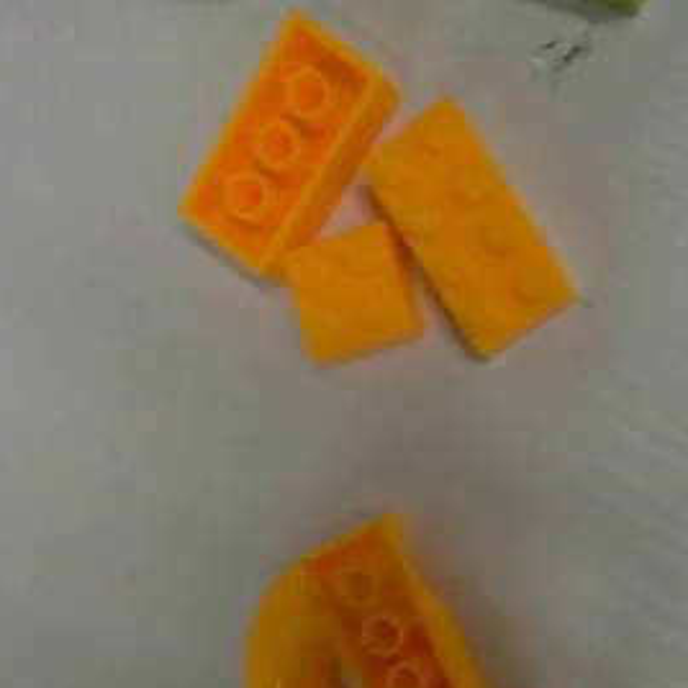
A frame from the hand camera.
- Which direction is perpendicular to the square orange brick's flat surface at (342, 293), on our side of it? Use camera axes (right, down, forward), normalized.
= x=-0.28, y=-0.03, z=-0.96
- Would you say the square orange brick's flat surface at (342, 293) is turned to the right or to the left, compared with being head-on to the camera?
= to the left
